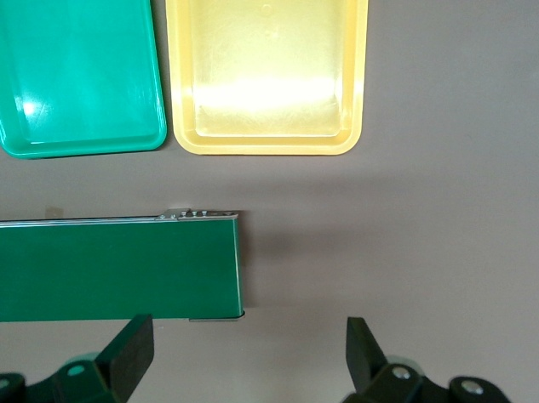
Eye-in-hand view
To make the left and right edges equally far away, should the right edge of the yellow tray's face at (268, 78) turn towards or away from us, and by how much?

turn it away from us by 3°

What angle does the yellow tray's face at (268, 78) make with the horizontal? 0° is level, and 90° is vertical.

0°

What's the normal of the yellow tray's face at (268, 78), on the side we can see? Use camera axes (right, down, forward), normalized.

(-0.05, 0.21, -0.98)

